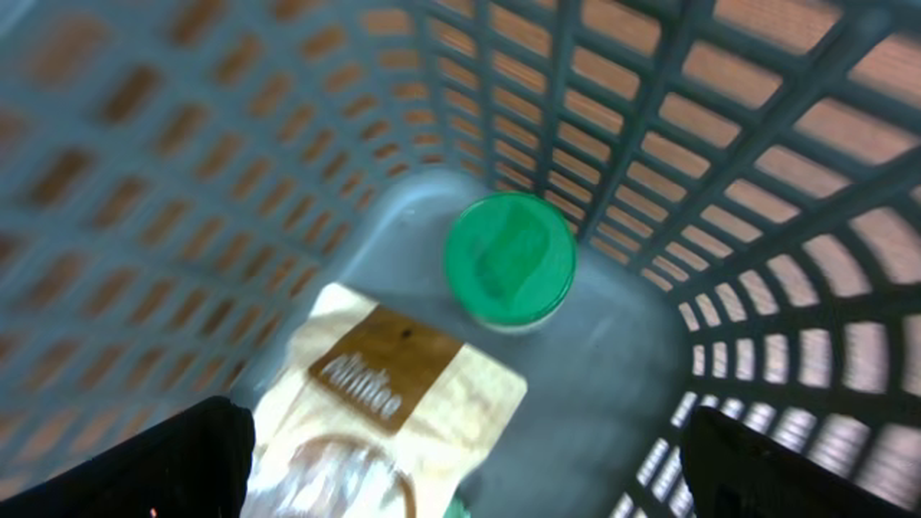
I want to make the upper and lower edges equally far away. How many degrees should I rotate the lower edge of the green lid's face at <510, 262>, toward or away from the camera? turn it 9° away from the camera
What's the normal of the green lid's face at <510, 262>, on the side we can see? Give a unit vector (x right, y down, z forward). [-0.17, -0.16, -0.97]
